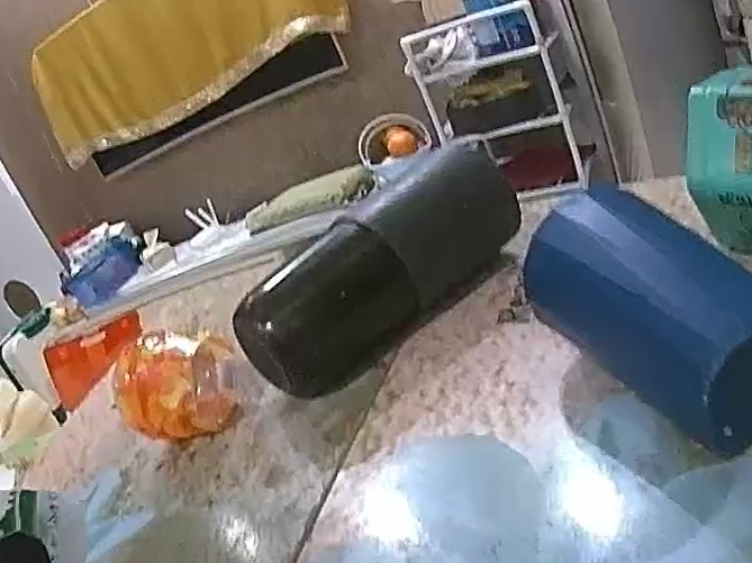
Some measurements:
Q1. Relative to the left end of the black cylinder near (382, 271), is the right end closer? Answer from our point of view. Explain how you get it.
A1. Ends: right (508, 177); left (260, 372)
Axis, left to right (right, down, forward): [0.72, -0.59, 0.37]
Result: no

